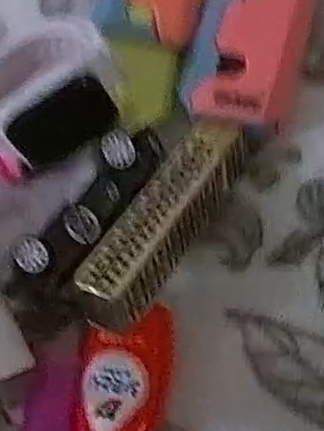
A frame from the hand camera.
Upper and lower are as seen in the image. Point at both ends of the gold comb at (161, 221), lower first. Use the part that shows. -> (92, 321) and (231, 120)
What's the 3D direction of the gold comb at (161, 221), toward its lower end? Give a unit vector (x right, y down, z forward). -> x=-0.48, y=0.69, z=-0.54
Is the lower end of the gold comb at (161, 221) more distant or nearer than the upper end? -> nearer
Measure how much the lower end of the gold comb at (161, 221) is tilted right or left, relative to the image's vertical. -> left by 35 degrees
